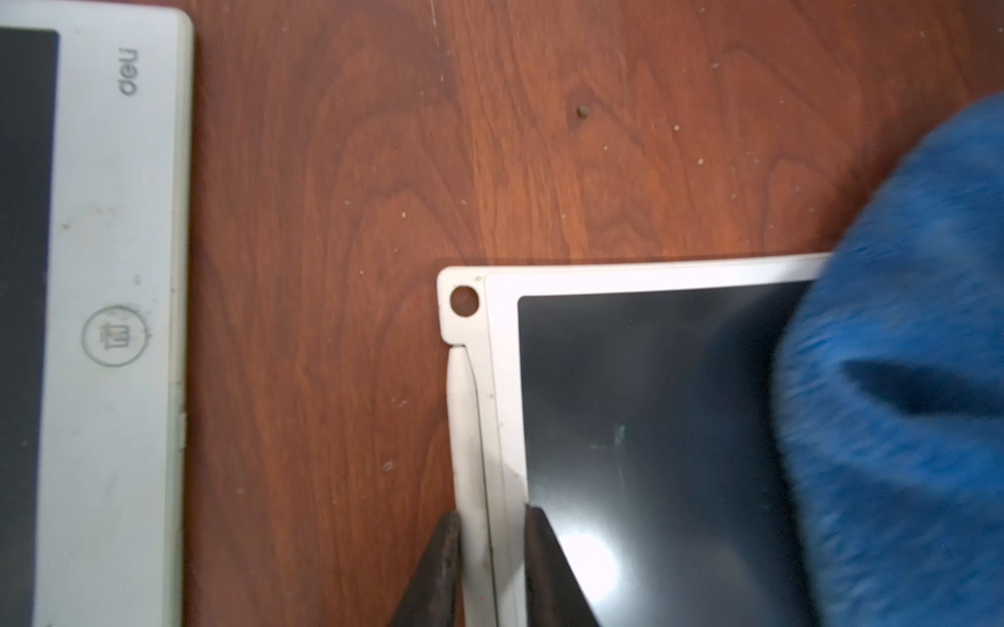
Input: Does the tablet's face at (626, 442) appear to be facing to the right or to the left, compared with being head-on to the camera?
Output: Right.
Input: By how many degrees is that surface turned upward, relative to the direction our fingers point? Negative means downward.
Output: 34
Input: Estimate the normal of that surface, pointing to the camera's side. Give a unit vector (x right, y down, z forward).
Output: [0.20, -0.15, -0.97]
